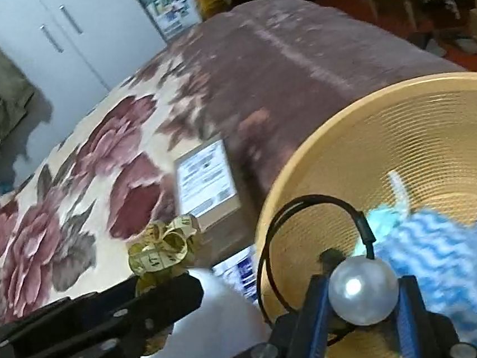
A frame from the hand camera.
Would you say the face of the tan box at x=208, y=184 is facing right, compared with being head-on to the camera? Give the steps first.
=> Normal (right, down, forward): [-0.47, -0.65, -0.59]
Result: No.
